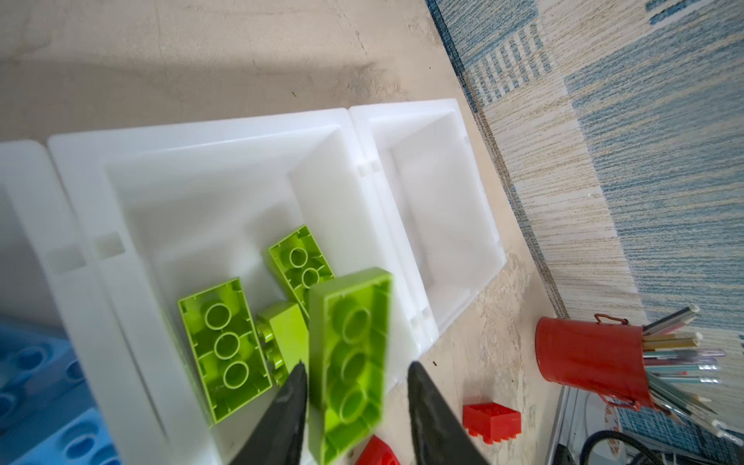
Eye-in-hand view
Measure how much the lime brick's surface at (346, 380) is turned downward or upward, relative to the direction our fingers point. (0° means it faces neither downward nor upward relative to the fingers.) 19 degrees upward
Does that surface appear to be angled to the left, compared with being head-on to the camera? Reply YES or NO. NO
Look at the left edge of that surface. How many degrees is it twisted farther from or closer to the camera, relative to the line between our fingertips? 27 degrees closer to the camera
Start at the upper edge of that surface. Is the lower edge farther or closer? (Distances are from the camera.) farther
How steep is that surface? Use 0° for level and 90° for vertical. 17 degrees
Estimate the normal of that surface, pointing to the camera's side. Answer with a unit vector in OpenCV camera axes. (0.52, 0.14, -0.84)
